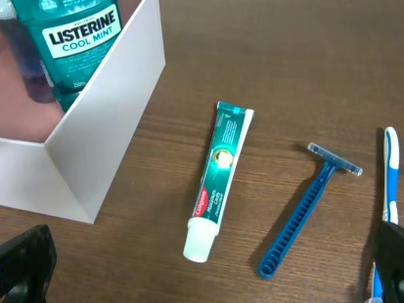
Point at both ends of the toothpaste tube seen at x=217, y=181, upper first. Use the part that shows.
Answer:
x=238, y=106 and x=194, y=261
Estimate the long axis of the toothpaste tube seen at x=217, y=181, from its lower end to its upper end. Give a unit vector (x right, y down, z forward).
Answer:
x=0.26, y=-0.75, z=0.61
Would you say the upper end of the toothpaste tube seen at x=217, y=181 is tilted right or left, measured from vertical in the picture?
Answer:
Right.
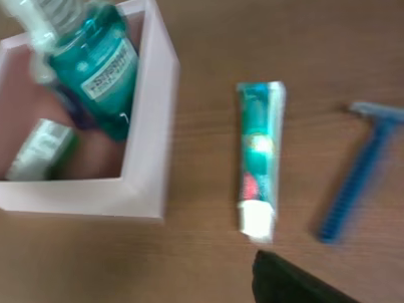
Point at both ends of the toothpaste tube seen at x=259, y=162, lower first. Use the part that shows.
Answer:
x=256, y=242 and x=262, y=82
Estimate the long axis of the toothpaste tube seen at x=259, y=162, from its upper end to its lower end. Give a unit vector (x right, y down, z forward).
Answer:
x=-0.10, y=0.88, z=-0.47
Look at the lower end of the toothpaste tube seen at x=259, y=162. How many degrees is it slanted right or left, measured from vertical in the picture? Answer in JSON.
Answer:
{"direction": "left", "degrees": 2}
